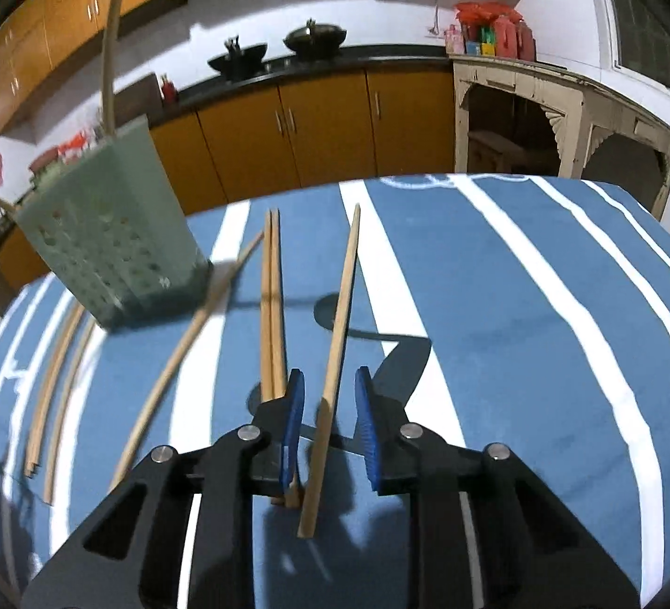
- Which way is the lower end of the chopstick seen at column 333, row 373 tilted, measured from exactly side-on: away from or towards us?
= Towards
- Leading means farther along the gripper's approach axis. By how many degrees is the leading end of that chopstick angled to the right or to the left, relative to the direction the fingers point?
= Right by 10 deg
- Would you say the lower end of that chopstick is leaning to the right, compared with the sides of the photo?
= No
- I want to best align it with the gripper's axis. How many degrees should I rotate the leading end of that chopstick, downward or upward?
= Turn it down by 33 deg
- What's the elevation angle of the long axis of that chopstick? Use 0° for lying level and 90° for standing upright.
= 1 deg
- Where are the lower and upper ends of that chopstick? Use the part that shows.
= column 305, row 538 and column 358, row 204
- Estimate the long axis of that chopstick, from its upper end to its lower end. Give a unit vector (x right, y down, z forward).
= (-0.13, 0.74, -0.66)
